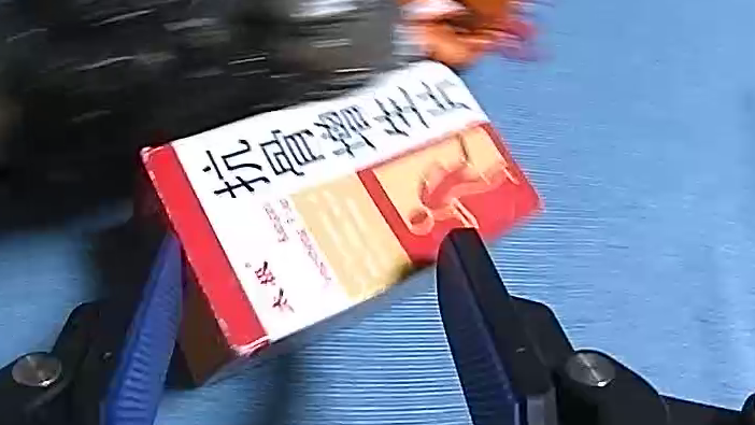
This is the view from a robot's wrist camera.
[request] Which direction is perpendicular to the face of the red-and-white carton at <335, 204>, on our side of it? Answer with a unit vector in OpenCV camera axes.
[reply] (0.36, -0.40, -0.84)
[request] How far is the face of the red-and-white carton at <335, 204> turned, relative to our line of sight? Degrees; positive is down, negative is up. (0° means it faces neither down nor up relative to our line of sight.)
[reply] -25
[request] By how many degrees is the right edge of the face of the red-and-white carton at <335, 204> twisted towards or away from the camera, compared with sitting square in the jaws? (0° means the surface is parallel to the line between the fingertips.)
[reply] away by 15 deg
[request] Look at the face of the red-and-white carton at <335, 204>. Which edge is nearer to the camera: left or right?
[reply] left
